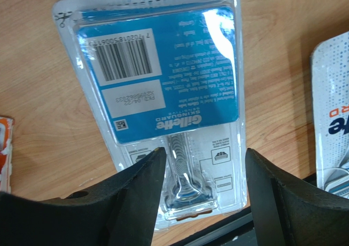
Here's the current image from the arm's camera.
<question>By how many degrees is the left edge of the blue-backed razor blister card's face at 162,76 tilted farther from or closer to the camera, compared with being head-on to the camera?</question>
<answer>1° closer to the camera</answer>
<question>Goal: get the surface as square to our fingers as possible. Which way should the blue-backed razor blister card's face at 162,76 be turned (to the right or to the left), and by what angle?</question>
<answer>Turn it 12° to the left</answer>
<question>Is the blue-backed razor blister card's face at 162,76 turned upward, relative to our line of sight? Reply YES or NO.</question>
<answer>NO</answer>
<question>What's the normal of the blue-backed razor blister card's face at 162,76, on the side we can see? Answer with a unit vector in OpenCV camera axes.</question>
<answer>x=0.06, y=0.48, z=-0.87</answer>
